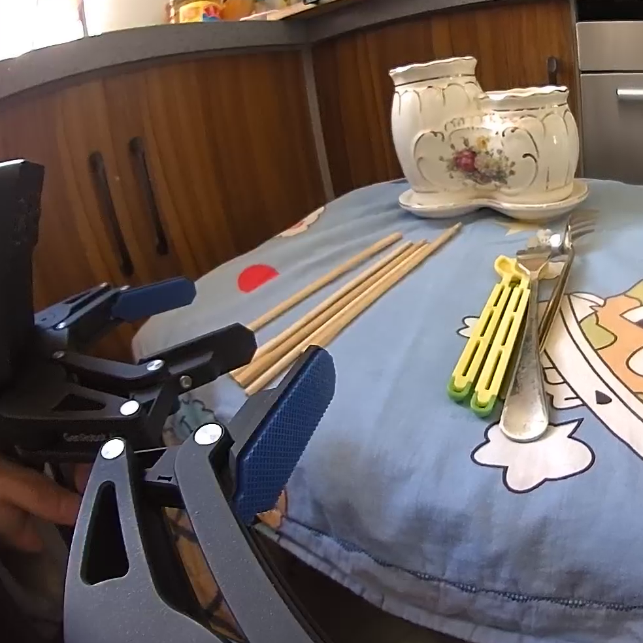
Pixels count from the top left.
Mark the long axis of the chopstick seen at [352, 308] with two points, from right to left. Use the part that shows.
[460, 223] and [248, 393]
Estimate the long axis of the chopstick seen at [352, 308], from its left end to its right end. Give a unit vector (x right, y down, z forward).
(0.69, -0.53, 0.49)
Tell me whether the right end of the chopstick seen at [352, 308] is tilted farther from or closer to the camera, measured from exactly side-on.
Farther.
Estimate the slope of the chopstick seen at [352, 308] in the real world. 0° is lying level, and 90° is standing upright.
1°.
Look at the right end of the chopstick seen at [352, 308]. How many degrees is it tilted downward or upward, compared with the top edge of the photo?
39° up.
